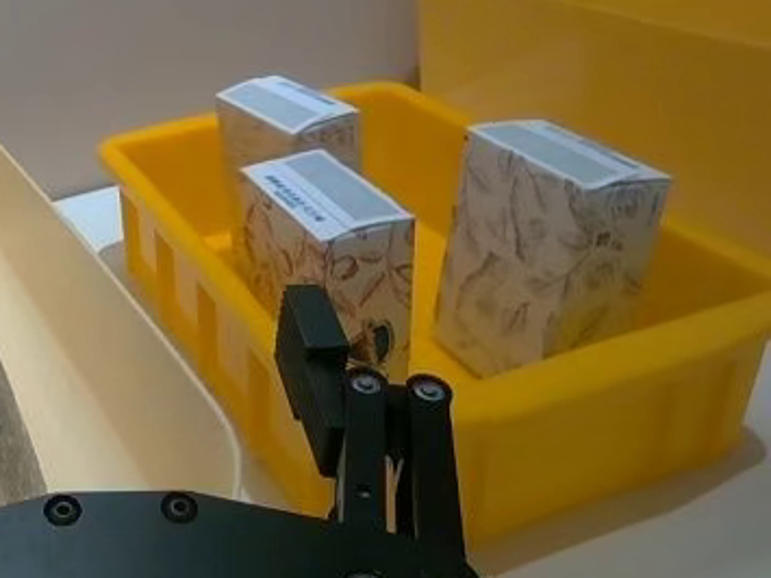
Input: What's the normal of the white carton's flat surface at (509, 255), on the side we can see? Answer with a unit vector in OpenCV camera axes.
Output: [-0.81, 0.19, -0.55]
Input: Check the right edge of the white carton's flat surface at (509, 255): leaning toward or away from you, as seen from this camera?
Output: toward me
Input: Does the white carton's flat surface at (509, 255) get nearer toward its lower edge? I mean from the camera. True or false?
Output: false
